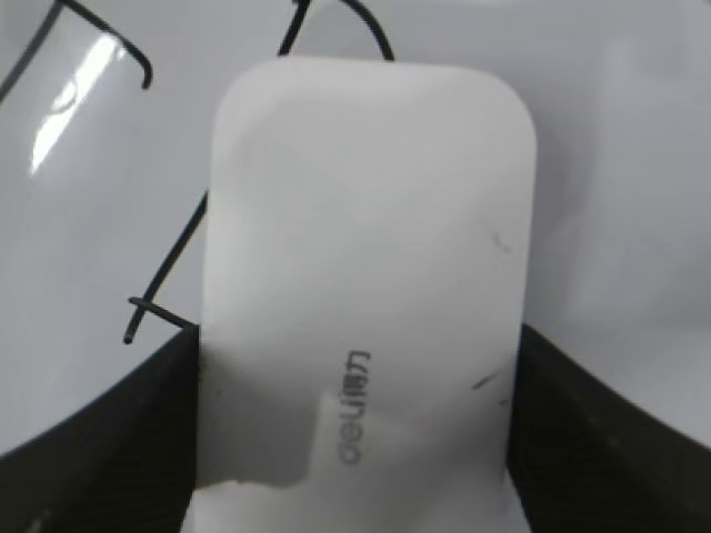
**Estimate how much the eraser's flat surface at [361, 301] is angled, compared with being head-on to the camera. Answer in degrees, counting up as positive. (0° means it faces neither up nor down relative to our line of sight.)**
-10

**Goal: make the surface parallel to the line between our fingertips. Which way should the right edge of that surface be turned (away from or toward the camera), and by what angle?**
turn it 3 degrees away from the camera

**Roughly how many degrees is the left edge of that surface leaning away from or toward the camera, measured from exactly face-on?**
1 degree away

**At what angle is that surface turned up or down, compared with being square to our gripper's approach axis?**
20 degrees up

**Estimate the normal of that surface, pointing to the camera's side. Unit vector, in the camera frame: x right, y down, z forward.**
x=-0.02, y=0.11, z=-0.99

